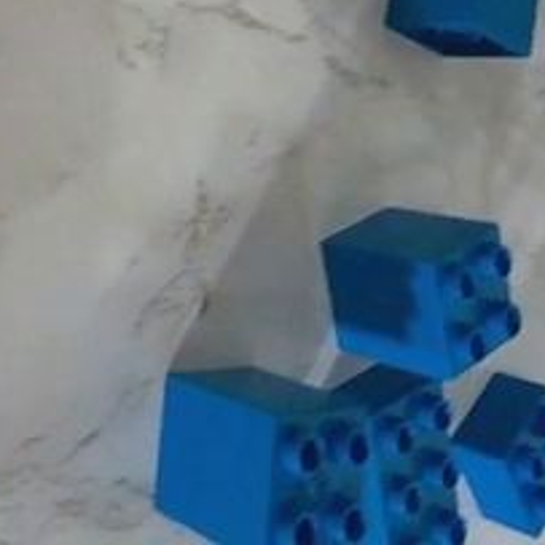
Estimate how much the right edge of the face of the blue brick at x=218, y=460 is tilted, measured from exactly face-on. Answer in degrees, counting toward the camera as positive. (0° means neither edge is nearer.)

49

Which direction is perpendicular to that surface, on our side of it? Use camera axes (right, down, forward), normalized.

(-0.72, 0.01, -0.69)

